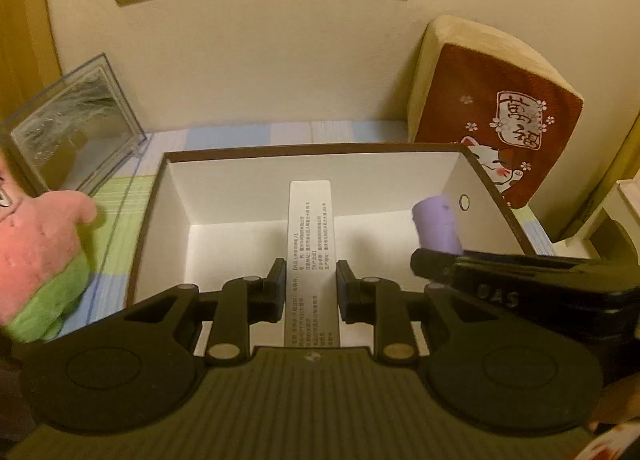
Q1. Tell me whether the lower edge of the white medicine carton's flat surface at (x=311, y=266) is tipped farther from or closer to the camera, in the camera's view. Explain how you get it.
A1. Normal (right, down, forward): (0.02, -0.58, -0.81)
Result: closer to the camera

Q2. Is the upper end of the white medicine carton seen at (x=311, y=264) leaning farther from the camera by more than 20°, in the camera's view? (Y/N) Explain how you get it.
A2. Ends: upper (x=310, y=180); lower (x=312, y=347)
Axis, lower to upper (right, down, forward): (-0.03, -0.81, 0.59)
Result: Y

